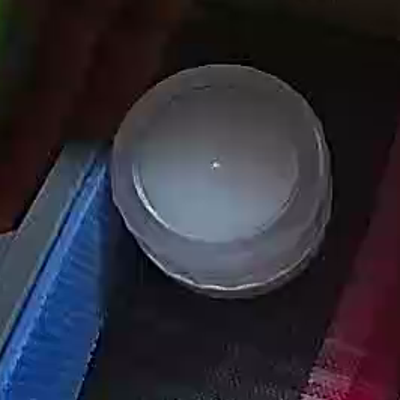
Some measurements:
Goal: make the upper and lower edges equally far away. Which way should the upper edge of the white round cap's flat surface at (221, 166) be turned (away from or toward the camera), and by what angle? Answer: Turn it 16 degrees toward the camera.
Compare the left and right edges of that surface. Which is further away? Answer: Left.
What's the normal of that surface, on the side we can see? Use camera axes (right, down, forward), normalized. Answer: (-0.17, -0.24, -0.96)
